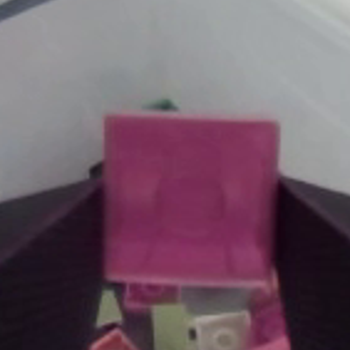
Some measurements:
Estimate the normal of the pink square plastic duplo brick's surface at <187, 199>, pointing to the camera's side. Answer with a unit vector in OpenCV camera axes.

x=-0.10, y=0.11, z=-0.99

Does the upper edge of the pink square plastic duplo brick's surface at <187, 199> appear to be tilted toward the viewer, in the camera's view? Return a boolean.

true

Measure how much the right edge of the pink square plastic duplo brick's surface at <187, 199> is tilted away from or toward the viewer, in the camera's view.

toward the viewer by 5 degrees

